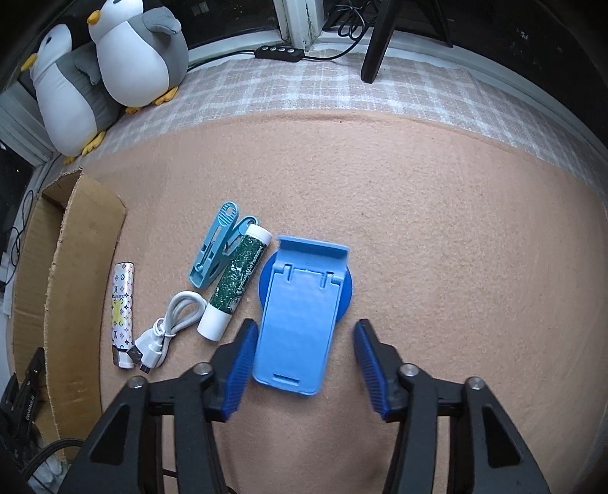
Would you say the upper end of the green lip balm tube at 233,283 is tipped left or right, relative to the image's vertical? Right.
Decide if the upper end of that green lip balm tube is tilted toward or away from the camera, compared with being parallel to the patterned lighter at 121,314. Toward.
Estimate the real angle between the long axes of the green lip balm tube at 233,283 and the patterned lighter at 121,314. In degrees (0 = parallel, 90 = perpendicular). 29°.
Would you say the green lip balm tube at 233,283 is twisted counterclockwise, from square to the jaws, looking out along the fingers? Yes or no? No.
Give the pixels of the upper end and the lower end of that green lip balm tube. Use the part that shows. 263,228 and 207,339
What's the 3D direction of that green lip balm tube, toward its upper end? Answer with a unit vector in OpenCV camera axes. [0.44, -0.87, 0.23]
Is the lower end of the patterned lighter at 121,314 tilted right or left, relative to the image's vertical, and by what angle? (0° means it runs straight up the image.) 1° left.
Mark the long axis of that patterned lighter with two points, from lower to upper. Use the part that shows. 122,369 and 125,260
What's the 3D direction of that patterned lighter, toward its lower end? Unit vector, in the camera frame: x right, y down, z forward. [0.05, 0.94, -0.33]
